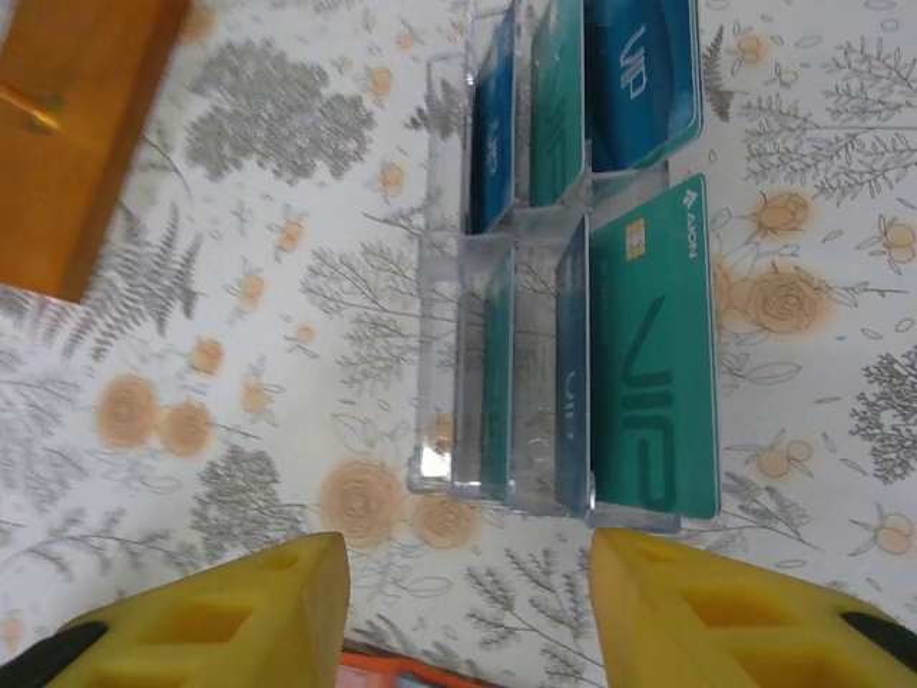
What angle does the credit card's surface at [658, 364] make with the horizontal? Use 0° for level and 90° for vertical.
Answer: 53°
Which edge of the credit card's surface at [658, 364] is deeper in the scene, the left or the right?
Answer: the left edge
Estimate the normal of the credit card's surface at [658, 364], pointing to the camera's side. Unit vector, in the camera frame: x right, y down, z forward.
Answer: (-0.92, -0.10, -0.37)
